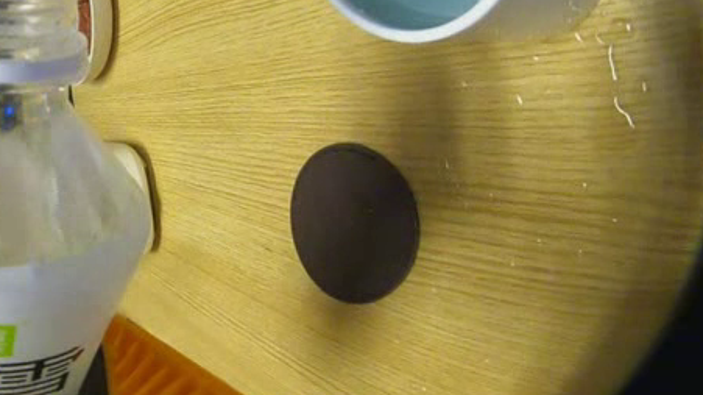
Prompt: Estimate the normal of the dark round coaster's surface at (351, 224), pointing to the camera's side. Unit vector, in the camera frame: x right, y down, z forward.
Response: (-0.65, 0.22, -0.73)

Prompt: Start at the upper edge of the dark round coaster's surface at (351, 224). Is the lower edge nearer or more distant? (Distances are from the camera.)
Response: More distant.

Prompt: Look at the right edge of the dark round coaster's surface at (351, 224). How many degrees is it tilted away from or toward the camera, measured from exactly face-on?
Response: Toward the camera by 42 degrees.

